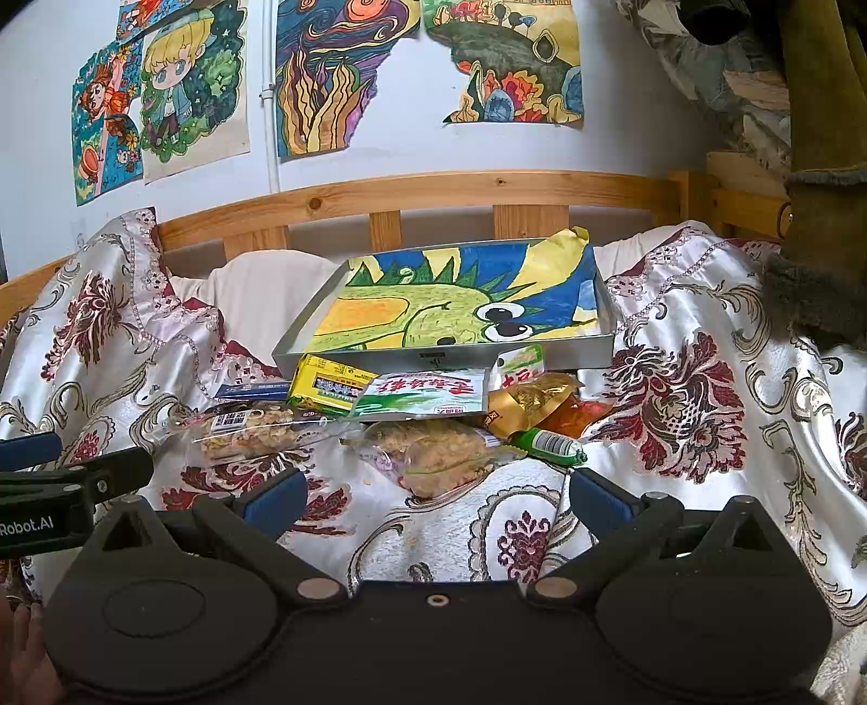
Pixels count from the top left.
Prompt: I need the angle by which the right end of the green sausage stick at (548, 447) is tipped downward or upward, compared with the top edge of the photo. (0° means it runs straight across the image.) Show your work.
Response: Ends: right (586, 459); left (509, 434)
Result: downward by 18°

